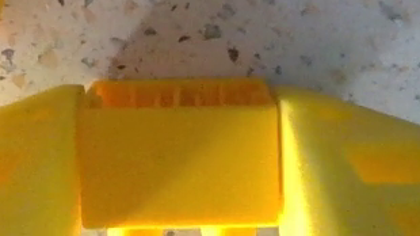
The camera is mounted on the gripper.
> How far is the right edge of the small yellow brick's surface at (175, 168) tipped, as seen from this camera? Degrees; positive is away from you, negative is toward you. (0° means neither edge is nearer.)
1
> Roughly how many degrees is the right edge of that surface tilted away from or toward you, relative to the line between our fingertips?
away from me by 1 degree
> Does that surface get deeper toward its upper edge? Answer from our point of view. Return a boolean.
false
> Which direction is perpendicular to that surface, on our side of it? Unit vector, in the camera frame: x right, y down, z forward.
(0.07, 0.28, -0.96)
